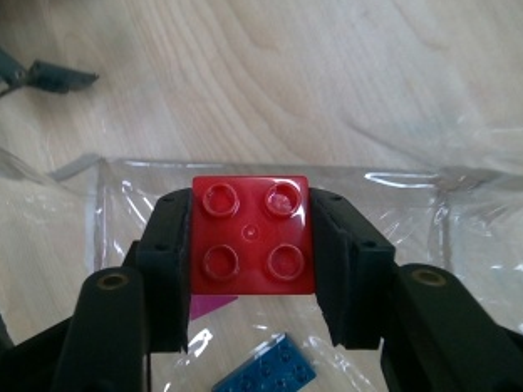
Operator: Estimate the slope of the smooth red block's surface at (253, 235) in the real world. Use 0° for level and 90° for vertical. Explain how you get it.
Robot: Normal (right, down, forward): [0.07, -0.19, -0.98]
Up: [0.03, 0.00, -1.00]
Result: 11 degrees
